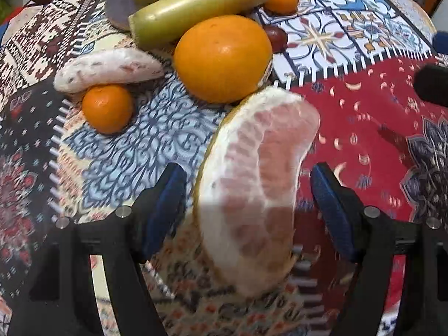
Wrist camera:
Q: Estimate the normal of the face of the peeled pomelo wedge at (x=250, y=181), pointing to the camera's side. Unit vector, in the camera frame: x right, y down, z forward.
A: x=0.24, y=-0.26, z=-0.94
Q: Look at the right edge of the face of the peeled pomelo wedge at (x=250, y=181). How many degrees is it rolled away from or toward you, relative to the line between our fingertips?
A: 19° away
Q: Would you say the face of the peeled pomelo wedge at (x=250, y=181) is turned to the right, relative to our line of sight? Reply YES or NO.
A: YES
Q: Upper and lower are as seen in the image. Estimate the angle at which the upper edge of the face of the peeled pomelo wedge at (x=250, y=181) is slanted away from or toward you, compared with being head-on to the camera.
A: 13° away
